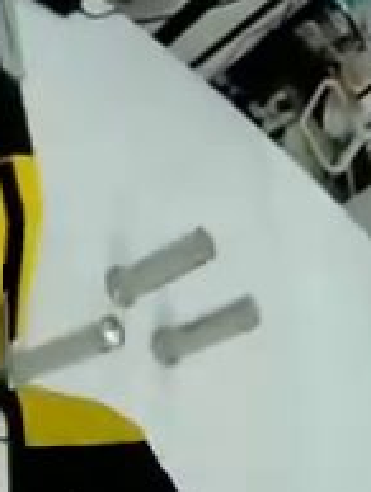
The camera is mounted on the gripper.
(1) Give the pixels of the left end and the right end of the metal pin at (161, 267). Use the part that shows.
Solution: (109, 293) and (212, 240)
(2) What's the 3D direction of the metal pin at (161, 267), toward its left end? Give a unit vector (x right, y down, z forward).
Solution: x=-0.77, y=0.40, z=0.50
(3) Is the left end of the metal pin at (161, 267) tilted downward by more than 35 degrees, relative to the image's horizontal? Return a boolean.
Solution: False
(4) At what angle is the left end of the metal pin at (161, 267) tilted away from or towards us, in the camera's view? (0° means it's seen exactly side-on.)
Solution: Away from us by 34 degrees
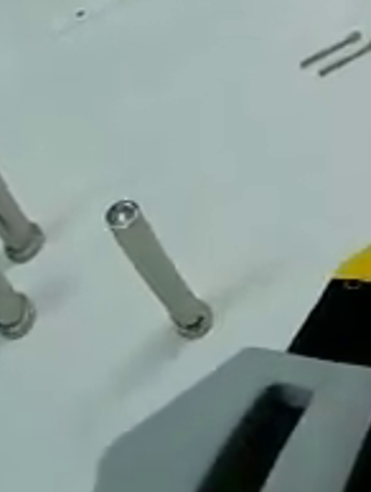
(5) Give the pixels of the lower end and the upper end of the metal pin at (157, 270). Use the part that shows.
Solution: (204, 334) and (114, 203)
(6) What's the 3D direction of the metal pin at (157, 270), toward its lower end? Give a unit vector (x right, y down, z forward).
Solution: x=0.36, y=0.64, z=0.68
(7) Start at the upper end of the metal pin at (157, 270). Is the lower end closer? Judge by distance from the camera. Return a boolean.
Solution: False
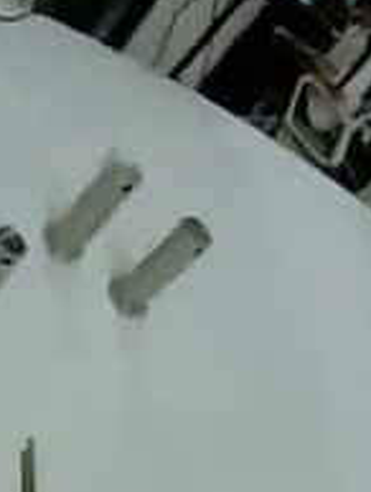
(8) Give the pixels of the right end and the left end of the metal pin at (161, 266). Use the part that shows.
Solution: (204, 226) and (116, 305)
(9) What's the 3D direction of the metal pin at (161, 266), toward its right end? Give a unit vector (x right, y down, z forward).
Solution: x=0.65, y=-0.58, z=-0.49
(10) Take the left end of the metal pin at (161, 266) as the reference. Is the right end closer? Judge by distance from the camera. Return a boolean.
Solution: True
